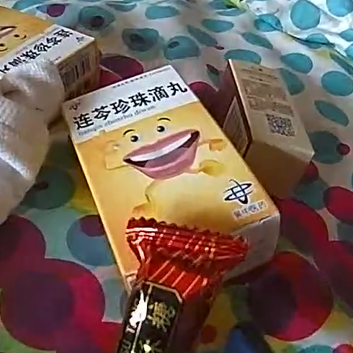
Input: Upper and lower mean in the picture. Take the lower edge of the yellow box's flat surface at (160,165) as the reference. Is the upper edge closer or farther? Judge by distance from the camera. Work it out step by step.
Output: Normal (right, down, forward): x=-0.08, y=-0.64, z=-0.76
Result: farther
